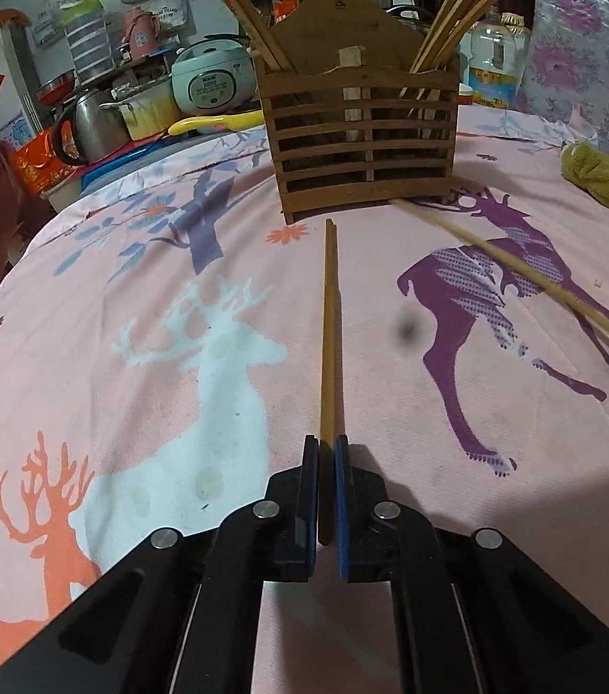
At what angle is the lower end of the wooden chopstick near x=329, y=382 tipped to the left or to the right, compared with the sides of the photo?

1° left

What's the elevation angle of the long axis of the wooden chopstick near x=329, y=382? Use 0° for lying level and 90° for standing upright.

1°

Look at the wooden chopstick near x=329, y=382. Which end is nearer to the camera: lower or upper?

lower

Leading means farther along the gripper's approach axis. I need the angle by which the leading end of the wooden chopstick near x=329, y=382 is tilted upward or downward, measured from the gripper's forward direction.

39° up

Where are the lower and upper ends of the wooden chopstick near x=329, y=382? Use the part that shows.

x=326, y=545 and x=333, y=219

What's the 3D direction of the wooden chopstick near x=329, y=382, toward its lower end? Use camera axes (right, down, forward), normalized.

(-0.06, 0.78, -0.62)

